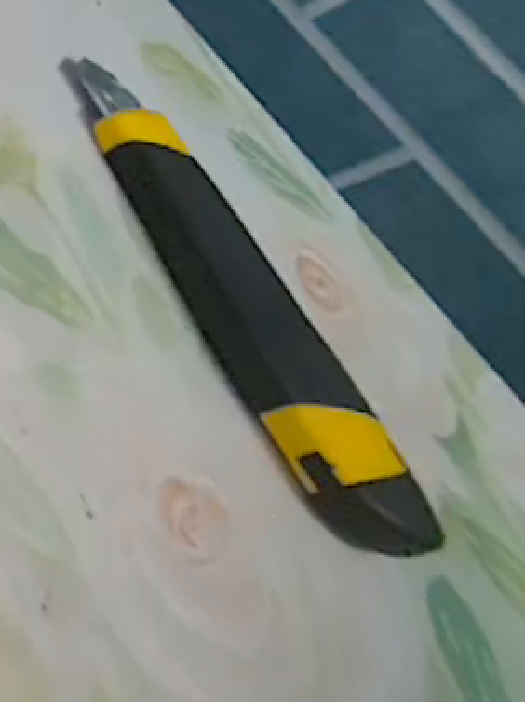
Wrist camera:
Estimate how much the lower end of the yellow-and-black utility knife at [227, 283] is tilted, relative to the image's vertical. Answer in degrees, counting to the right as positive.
33
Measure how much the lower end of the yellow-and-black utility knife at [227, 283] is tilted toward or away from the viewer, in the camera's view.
Toward the viewer by 7 degrees
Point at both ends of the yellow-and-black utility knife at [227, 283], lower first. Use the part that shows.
[406, 556] and [76, 55]
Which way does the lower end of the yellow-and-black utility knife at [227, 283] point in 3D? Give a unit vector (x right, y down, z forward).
x=0.45, y=0.89, z=-0.09
